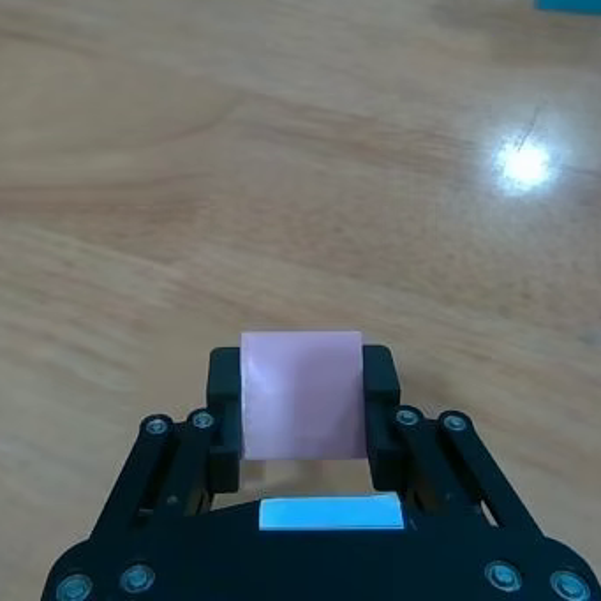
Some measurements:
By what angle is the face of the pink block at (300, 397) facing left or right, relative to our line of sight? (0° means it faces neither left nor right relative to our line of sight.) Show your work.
Normal (right, down, forward): [0.02, -0.11, -0.99]
Result: Right by 1 degree
